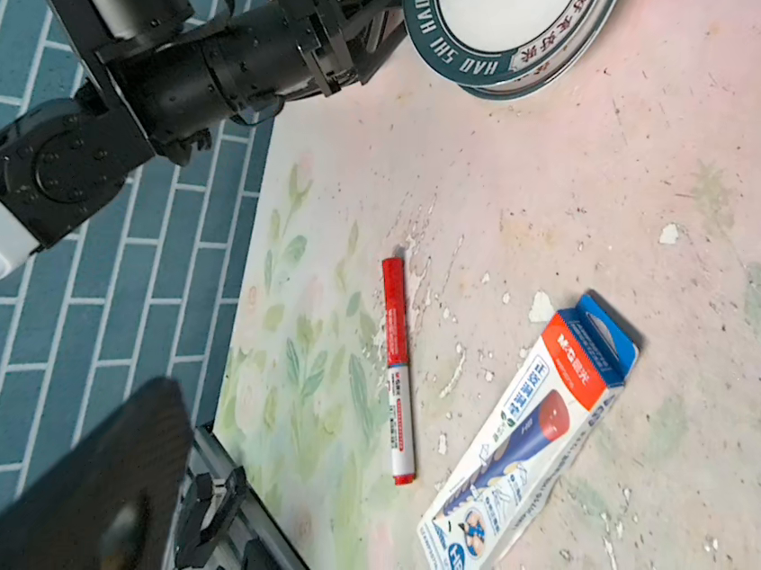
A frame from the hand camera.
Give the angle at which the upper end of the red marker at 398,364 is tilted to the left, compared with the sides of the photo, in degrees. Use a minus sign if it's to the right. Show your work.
Ends: upper 393,257; lower 403,485
Result: 2
